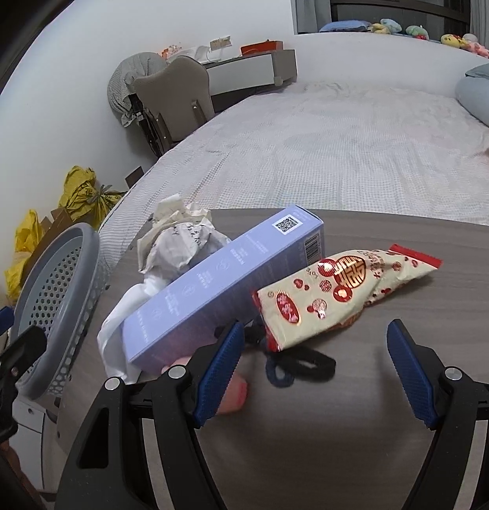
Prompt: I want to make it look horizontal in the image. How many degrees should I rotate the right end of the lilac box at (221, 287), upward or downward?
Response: turn it down by 37 degrees

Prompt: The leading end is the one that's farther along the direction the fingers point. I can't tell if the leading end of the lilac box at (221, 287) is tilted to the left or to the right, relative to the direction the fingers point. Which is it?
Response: right

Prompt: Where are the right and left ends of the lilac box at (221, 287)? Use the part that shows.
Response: (319, 217) and (130, 362)

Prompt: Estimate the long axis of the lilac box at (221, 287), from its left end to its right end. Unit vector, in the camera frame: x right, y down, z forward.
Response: x=0.81, y=-0.56, z=0.18

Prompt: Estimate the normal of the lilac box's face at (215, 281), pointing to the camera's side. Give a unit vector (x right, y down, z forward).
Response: x=-0.28, y=-0.65, z=-0.71

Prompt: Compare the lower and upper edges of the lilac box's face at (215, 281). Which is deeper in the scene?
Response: upper

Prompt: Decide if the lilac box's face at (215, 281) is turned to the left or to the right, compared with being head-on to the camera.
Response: left

